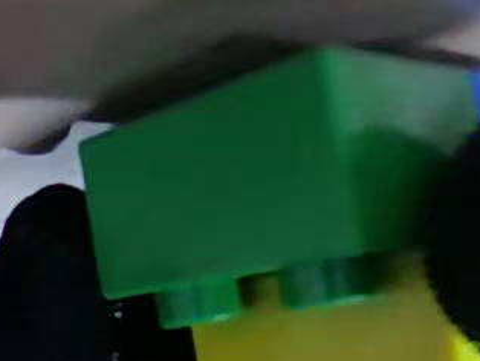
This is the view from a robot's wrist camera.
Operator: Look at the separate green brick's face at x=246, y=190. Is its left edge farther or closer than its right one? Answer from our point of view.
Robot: Farther
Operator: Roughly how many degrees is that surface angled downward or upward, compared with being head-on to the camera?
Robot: 4° upward
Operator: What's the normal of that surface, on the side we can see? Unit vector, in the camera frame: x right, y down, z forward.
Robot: (-0.46, -0.06, -0.88)
